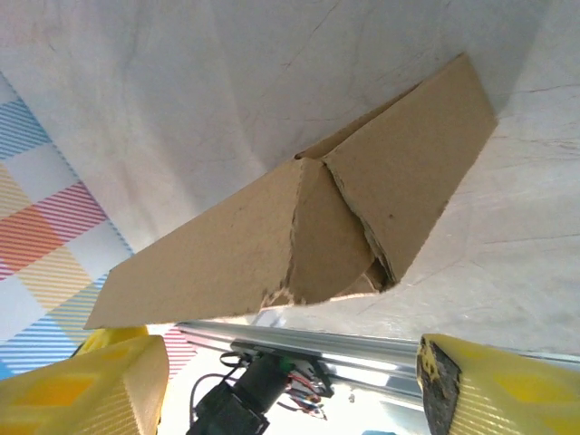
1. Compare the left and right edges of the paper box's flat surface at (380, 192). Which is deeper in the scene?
the right edge
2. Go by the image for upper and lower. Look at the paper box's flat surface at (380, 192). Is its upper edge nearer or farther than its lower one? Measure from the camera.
farther
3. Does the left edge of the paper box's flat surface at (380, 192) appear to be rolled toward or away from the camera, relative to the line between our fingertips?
toward the camera
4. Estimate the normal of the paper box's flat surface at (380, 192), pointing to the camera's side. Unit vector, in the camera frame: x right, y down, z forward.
x=0.59, y=-0.22, z=-0.77
